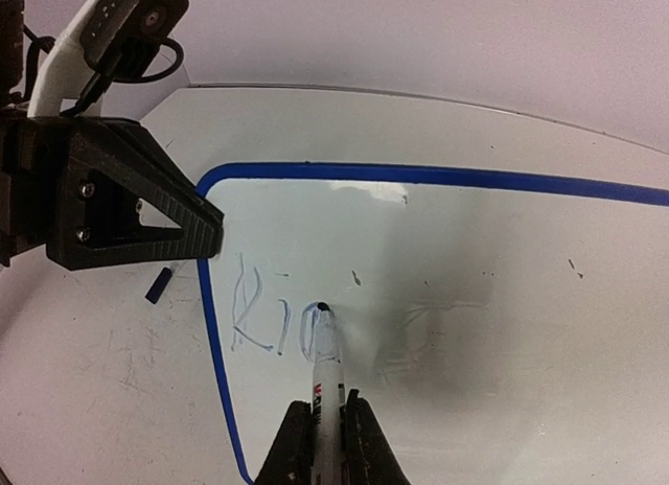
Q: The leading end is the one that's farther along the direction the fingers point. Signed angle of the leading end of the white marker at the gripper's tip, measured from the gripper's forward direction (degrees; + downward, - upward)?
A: 9
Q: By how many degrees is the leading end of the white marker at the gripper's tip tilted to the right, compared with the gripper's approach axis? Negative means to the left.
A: 0
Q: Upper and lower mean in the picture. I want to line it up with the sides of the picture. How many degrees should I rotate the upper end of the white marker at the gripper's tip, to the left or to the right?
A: Turn it right by 1°.
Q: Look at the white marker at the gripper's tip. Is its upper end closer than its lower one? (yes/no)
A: No.
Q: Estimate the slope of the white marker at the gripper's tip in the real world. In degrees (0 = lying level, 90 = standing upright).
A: 31°.
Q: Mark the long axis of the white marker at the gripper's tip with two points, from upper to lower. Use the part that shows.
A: [326, 303] and [329, 484]
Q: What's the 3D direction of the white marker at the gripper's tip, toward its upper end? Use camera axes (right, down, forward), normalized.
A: (-0.03, -0.33, 0.94)
